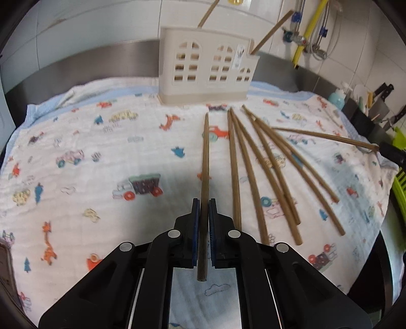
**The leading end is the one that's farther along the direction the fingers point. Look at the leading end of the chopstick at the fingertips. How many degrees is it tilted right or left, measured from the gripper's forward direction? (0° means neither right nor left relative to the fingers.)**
Right by 2 degrees

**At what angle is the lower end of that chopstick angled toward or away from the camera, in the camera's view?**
Toward by 48 degrees

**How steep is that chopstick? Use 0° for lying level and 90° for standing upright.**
6 degrees

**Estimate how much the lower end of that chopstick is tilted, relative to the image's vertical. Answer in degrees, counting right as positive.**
-1

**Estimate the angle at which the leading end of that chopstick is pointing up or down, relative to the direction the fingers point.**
Up by 28 degrees

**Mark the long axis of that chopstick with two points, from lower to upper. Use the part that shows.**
(202, 281) and (206, 112)

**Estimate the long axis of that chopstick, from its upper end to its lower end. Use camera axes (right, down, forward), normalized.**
[-0.03, 0.69, -0.72]

